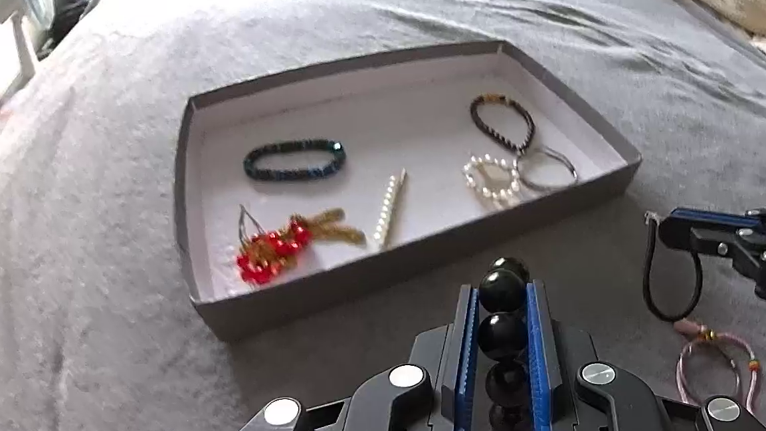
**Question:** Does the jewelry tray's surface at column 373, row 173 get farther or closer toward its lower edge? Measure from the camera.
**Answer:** closer

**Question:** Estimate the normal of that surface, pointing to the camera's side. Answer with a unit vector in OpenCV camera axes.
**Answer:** (-0.01, -0.66, -0.75)

